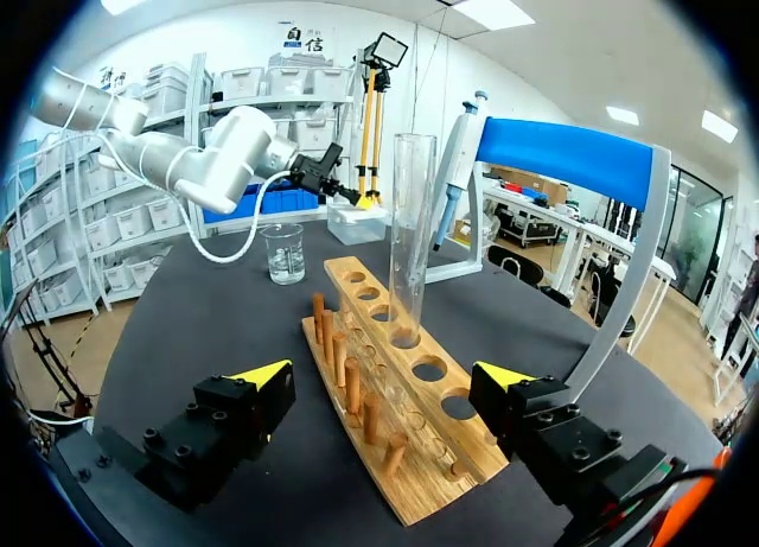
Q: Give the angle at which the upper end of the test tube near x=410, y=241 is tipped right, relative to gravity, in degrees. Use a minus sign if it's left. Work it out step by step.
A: Ends: upper x=416, y=134; lower x=402, y=347
Axis, lower to upper (right, down, forward): (0.01, -0.89, -0.46)
Up: (0.04, -0.88, -0.47)
Result: -2
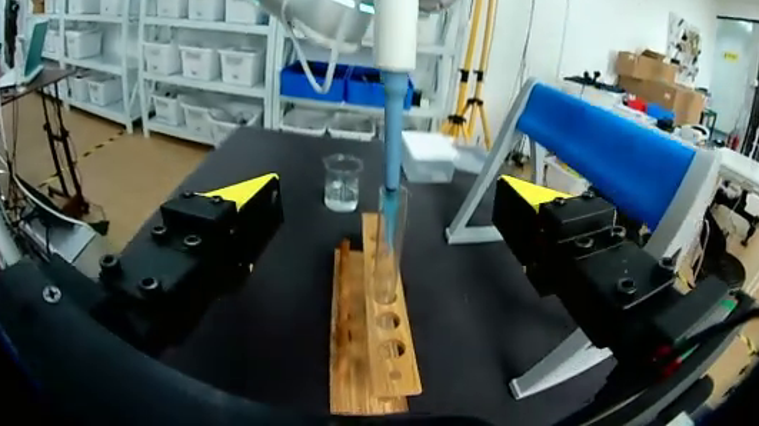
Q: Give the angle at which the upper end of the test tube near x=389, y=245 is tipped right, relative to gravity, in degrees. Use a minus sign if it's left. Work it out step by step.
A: Ends: upper x=396, y=185; lower x=382, y=303
Axis, lower to upper (right, down, forward): (0.07, -0.80, -0.59)
Up: (0.11, -0.80, -0.60)
Result: -2
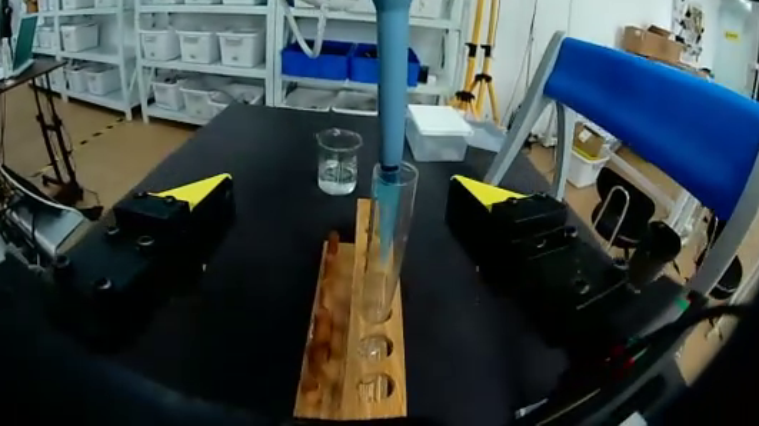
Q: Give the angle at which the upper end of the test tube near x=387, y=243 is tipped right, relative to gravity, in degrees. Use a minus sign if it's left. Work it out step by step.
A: Ends: upper x=395, y=162; lower x=375, y=322
Axis, lower to upper (right, down, forward): (0.05, -0.75, -0.66)
Up: (0.11, -0.75, -0.65)
Result: -3
